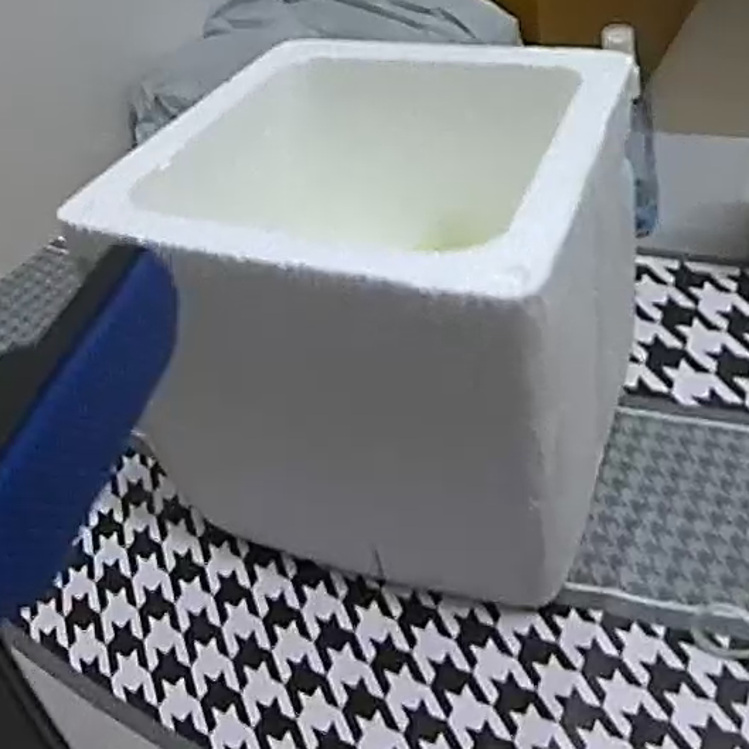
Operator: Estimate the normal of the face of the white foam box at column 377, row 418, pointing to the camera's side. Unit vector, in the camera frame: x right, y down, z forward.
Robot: (-0.38, 0.66, -0.65)
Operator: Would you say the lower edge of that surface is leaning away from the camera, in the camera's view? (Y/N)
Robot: Y
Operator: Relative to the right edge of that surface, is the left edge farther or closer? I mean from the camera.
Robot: farther
